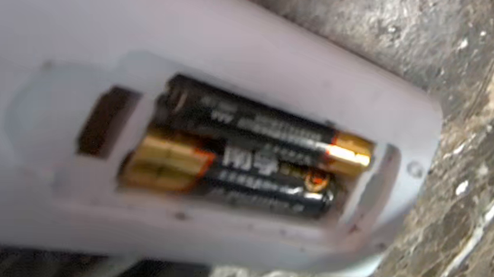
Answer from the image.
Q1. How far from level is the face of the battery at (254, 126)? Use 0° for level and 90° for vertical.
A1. 4°.

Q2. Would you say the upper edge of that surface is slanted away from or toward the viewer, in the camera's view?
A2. Toward.

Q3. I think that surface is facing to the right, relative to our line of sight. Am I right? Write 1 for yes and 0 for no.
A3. 1

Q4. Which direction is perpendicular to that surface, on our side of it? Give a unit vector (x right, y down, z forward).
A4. x=0.17, y=0.51, z=-0.84

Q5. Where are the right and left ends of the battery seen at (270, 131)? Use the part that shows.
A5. (370, 163) and (160, 95)

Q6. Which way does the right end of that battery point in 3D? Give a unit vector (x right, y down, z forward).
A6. x=0.88, y=0.30, z=0.36

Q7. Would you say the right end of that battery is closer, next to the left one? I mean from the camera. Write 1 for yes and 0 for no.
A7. 0

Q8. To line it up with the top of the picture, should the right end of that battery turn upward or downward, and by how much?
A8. Turn it up by 18°.

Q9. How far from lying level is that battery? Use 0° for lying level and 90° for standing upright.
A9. 2°.

